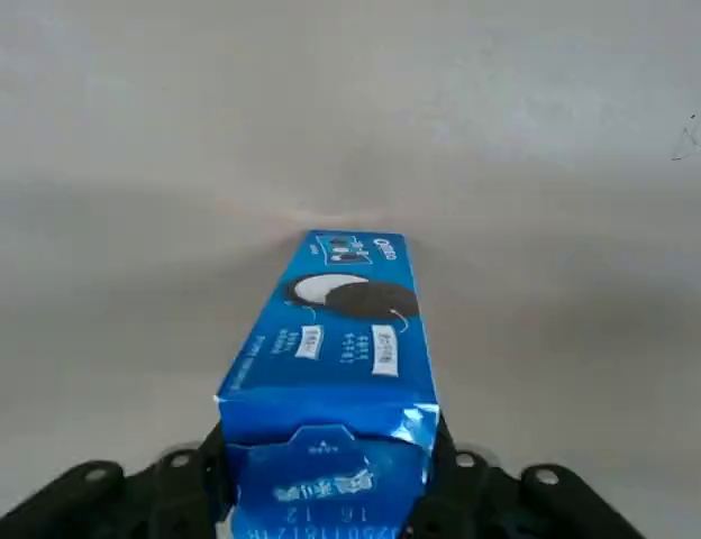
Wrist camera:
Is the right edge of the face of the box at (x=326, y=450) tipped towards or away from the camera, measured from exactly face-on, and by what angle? towards by 6 degrees
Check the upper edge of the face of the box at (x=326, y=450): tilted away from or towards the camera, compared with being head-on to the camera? towards
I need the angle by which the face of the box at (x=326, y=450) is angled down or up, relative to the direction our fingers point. down by 7 degrees
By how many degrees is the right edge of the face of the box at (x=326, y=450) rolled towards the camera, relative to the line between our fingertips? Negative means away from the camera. 0
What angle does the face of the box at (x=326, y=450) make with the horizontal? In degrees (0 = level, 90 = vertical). 8 degrees
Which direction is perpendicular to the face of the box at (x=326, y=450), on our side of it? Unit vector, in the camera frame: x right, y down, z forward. [-0.04, 0.23, -0.97]
